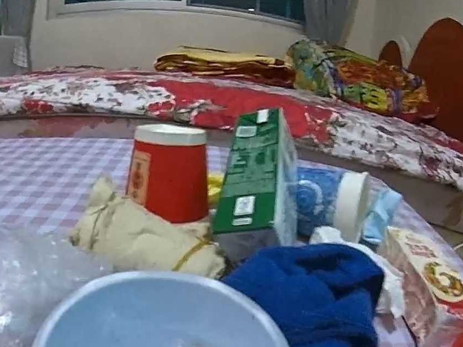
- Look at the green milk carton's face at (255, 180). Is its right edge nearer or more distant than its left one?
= Nearer.
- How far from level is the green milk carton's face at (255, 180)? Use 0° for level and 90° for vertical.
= 33 degrees.
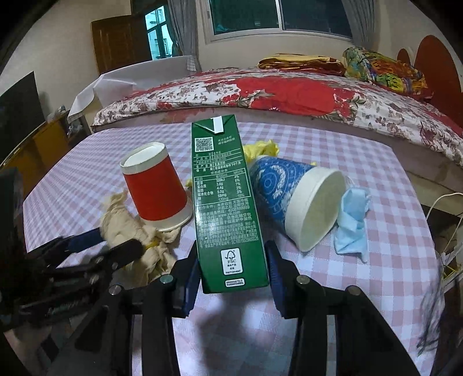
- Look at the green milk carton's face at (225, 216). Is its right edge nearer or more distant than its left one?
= Nearer.
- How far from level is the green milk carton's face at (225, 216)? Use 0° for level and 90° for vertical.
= 24 degrees.
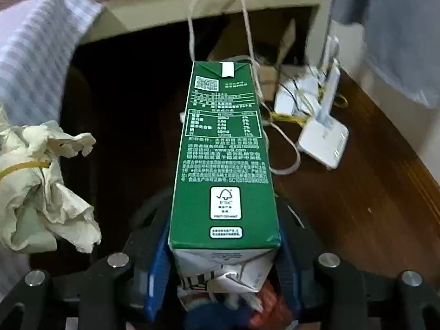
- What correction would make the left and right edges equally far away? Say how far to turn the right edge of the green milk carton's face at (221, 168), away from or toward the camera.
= Turn it toward the camera by 2 degrees.
